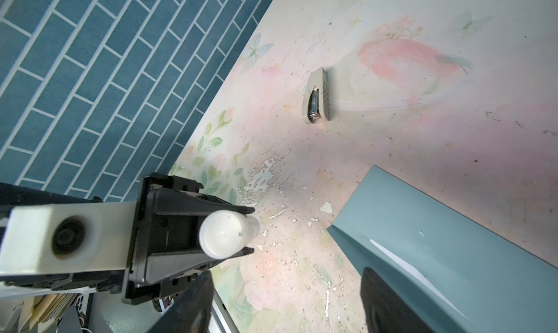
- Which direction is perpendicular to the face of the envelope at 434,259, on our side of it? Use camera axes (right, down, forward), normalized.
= x=-0.52, y=-0.33, z=-0.79
